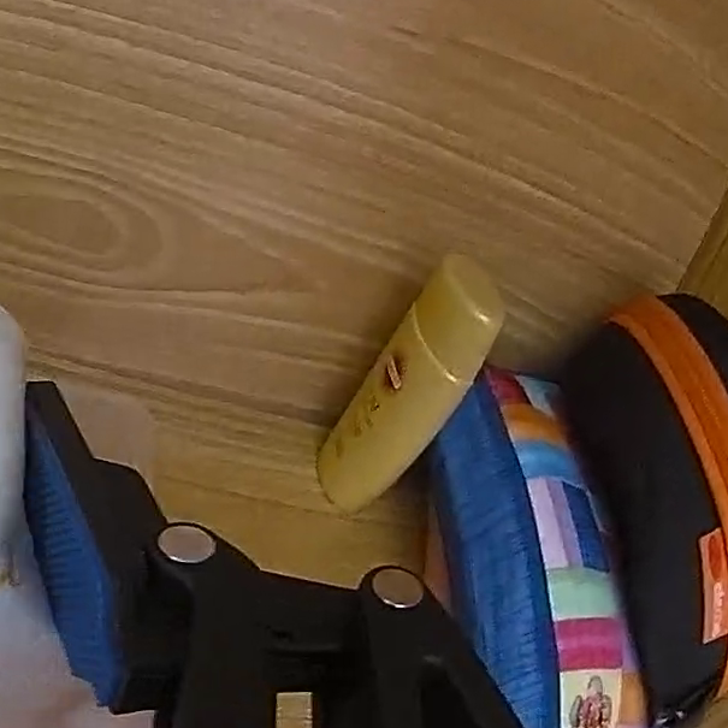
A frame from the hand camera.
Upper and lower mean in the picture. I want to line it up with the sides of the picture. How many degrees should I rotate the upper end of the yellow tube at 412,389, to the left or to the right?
Turn it left by 33 degrees.
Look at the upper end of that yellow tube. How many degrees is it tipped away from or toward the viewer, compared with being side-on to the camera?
Toward by 30 degrees.
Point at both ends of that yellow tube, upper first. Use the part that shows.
482,267 and 331,505
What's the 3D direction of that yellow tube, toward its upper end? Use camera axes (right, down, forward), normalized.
x=0.46, y=-0.74, z=-0.50
